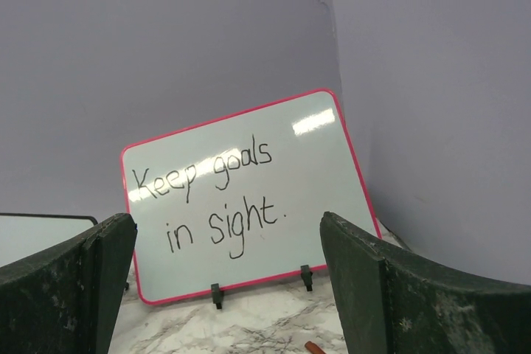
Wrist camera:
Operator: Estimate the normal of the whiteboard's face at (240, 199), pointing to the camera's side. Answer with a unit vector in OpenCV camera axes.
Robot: [-0.11, -0.20, -0.97]
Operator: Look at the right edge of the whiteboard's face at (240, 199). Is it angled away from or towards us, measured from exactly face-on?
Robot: Towards
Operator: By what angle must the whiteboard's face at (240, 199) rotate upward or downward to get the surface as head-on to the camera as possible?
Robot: Turn it 8 deg down
